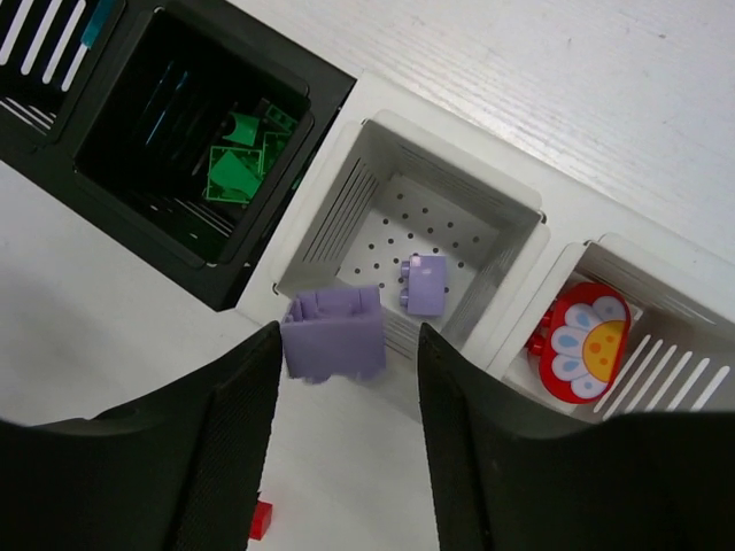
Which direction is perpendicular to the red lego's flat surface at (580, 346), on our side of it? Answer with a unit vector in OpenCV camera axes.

x=-0.15, y=0.06, z=-0.99

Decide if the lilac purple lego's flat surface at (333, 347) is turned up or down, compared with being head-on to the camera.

Down.

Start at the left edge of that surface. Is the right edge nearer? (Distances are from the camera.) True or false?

True.

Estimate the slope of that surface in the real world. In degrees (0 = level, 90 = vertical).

14 degrees.

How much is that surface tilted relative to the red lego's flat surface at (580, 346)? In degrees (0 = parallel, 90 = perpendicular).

14 degrees.

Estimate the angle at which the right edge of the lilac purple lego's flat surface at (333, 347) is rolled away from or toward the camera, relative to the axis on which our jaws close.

5 degrees toward the camera.

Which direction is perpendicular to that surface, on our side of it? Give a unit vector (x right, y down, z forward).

x=-0.08, y=0.29, z=-0.95

